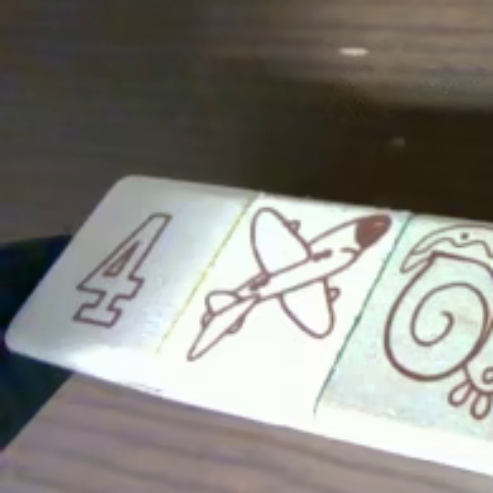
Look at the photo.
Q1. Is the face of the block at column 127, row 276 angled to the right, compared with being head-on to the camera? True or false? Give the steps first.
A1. Normal (right, down, forward): x=-0.71, y=-0.29, z=-0.64
Result: False

